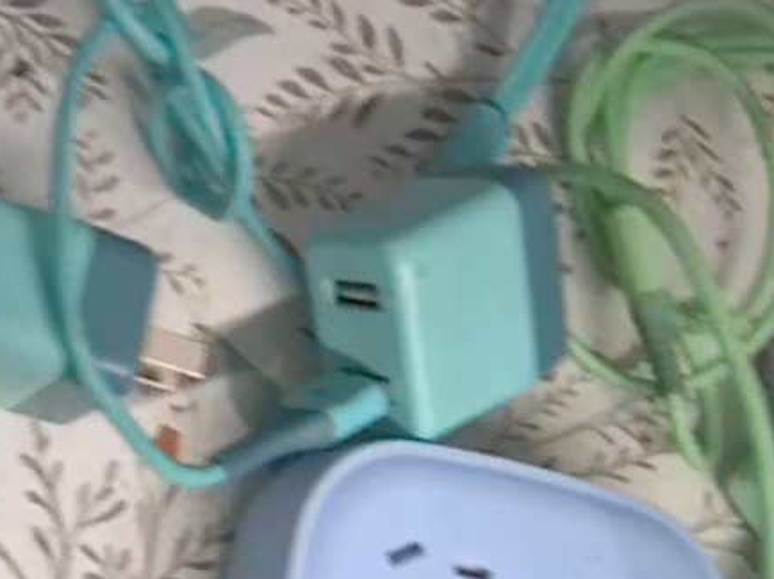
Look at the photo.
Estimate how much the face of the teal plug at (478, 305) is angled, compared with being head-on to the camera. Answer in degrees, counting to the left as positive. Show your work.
Normal (right, down, forward): x=0.72, y=0.07, z=-0.69
Result: -50
